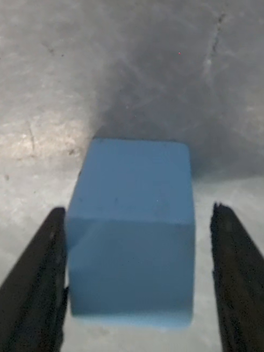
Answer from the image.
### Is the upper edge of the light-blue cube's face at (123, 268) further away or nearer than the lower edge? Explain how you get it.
Normal (right, down, forward): (-0.07, 0.48, -0.87)
Result: Nearer

